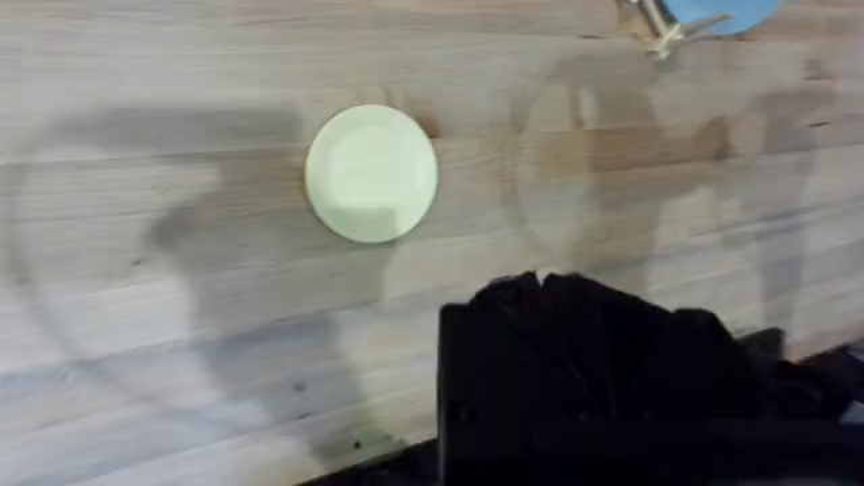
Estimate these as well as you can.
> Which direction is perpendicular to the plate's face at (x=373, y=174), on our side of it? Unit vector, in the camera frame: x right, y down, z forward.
x=0.37, y=0.16, z=-0.91
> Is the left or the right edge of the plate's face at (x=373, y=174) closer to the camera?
the left edge
